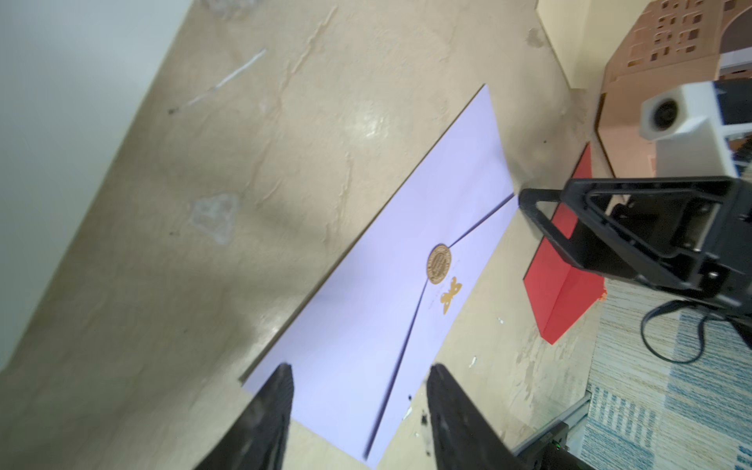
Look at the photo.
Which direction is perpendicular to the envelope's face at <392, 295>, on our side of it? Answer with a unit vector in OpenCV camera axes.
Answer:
(0.64, 0.15, -0.75)
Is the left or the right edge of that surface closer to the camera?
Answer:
Left
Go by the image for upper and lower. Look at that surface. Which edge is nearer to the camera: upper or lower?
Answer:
Upper
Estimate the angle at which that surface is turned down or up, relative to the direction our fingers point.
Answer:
Up by 17°
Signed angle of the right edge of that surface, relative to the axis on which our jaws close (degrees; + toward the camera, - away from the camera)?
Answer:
-37
